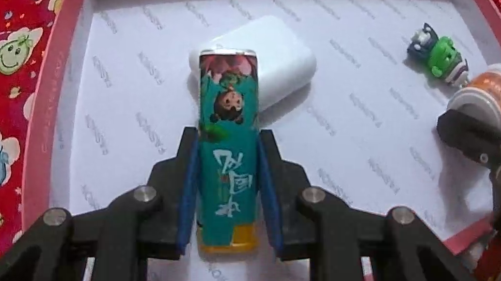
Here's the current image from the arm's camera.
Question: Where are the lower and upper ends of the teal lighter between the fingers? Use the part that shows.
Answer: (226,252) and (227,49)

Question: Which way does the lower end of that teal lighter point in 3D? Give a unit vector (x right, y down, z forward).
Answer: (0.00, 1.00, 0.10)

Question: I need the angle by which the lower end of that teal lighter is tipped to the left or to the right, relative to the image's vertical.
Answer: 0°.

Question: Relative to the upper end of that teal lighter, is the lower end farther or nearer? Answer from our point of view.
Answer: Farther.

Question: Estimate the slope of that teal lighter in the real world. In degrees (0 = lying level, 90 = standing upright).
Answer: 22°.

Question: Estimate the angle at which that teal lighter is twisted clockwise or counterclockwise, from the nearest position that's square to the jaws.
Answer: 0°.

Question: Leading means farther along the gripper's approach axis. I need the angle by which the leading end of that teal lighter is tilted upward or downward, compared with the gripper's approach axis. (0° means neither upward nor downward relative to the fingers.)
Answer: Up by 65°.

